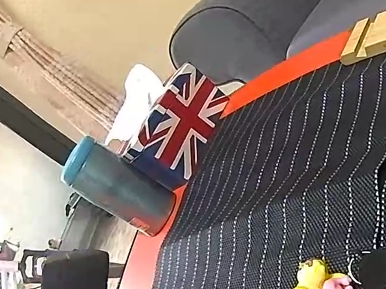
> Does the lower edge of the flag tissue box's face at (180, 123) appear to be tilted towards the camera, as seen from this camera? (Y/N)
Y
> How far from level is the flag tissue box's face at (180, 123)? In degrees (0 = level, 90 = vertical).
90 deg
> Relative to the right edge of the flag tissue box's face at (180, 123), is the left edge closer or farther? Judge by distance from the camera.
closer
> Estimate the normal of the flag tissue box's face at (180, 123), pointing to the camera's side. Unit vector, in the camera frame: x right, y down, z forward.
x=0.54, y=-0.31, z=-0.78
